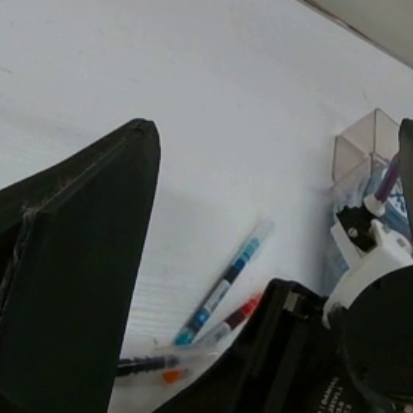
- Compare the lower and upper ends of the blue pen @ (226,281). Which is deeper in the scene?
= upper
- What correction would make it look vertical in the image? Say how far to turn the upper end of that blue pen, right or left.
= turn it 36° left
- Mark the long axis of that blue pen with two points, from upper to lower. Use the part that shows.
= (270,220) and (178,347)
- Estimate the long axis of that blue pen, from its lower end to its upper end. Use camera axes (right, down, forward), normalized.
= x=0.48, y=-0.50, z=0.73
